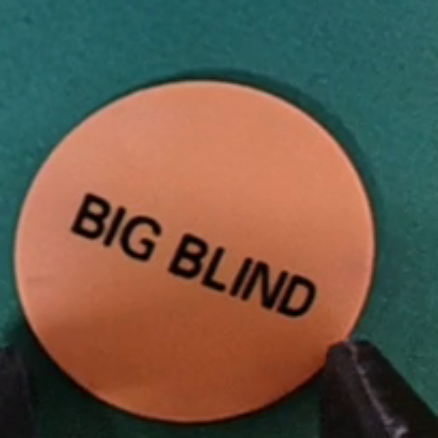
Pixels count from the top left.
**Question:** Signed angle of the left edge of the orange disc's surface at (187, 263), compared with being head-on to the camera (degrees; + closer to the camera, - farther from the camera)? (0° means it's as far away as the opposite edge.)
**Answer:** 4

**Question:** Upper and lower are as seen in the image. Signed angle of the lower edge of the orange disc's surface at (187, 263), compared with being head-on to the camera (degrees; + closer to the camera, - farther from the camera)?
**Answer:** -15

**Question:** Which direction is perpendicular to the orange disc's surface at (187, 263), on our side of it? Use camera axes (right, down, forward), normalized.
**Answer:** (0.12, 0.19, -0.97)

